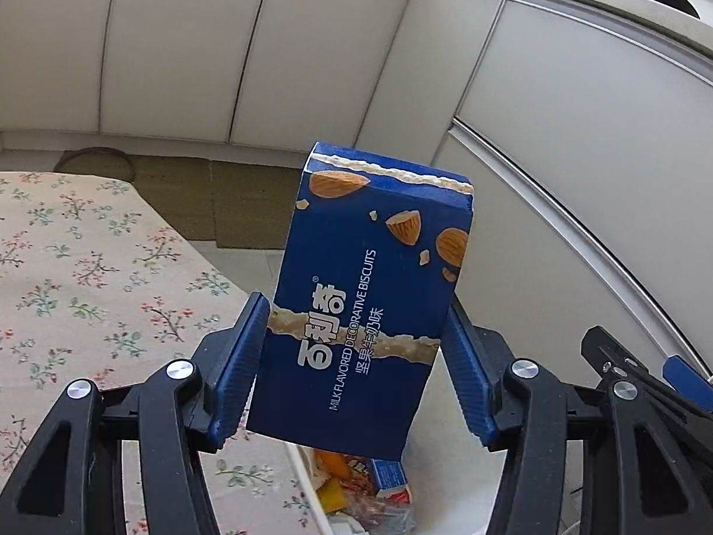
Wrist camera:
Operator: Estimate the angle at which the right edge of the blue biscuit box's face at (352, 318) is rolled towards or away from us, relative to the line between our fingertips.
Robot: 1° towards
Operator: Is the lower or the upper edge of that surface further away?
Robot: Lower
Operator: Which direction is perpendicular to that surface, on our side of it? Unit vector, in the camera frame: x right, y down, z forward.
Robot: [0.00, 0.12, -0.99]
